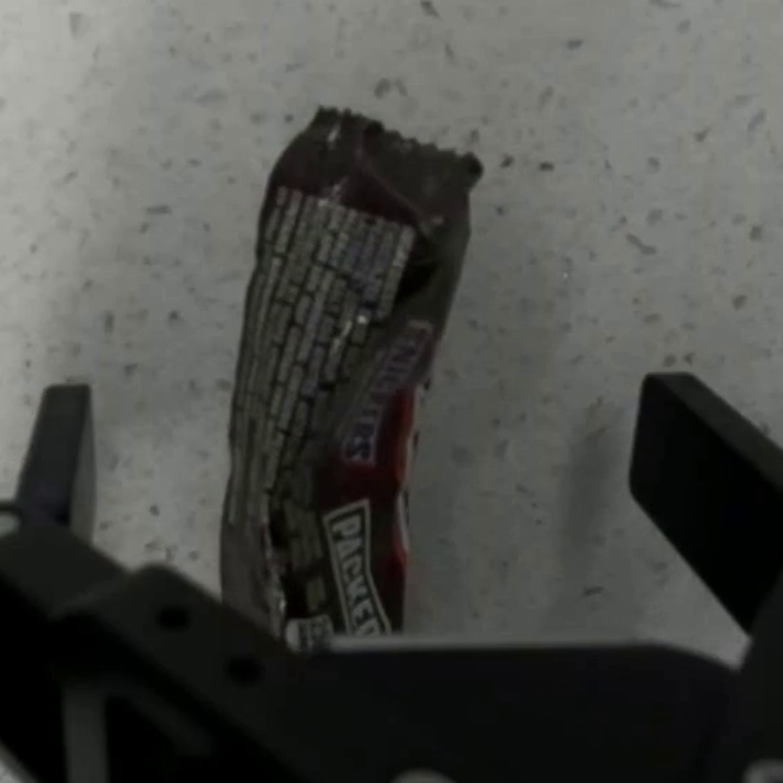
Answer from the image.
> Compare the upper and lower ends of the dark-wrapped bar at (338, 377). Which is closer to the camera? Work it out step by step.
Ends: upper (375, 112); lower (300, 646)
Axis, lower to upper (right, down, forward): (0.15, -0.93, -0.33)
Result: Upper
